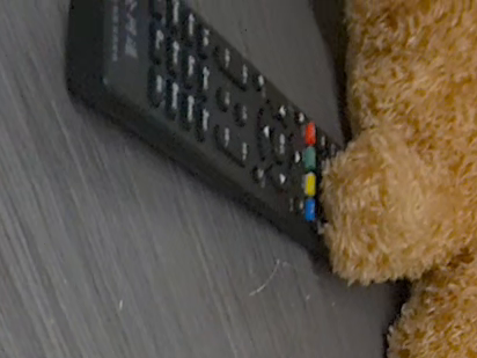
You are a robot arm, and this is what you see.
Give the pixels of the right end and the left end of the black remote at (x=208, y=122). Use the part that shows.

(x=352, y=213) and (x=60, y=29)

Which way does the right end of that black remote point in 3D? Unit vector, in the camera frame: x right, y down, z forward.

x=0.55, y=0.30, z=0.78

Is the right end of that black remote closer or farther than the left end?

farther

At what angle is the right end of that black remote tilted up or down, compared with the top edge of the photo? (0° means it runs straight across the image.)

down by 32°

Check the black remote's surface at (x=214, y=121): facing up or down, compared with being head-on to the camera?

up

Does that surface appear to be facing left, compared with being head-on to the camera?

no

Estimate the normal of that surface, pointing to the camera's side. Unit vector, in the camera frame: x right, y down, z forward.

x=0.84, y=-0.26, z=-0.48

